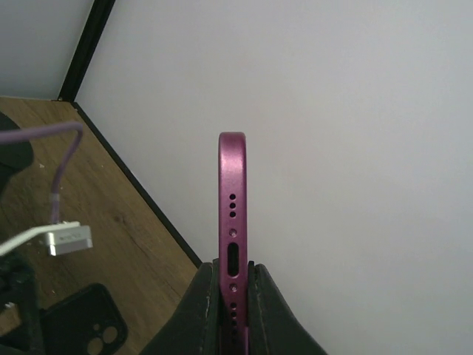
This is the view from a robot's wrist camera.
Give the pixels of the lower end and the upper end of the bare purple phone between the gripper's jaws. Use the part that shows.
(233, 354) and (232, 132)
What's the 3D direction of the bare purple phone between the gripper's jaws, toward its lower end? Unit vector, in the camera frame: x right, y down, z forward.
(0.01, 1.00, -0.06)
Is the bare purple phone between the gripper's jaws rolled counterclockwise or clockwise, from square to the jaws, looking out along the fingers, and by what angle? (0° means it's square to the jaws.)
1 deg counterclockwise
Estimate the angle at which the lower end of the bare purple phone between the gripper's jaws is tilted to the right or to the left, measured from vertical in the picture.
0 deg
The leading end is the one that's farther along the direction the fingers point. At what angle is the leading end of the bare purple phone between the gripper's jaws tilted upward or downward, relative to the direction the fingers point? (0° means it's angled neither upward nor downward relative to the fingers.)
61 deg upward
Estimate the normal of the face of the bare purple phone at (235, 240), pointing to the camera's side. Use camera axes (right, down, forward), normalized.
(0.08, -0.07, -0.99)
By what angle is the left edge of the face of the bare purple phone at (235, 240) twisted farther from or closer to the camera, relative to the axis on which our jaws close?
5 deg closer to the camera
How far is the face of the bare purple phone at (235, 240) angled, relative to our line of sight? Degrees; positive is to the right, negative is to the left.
5
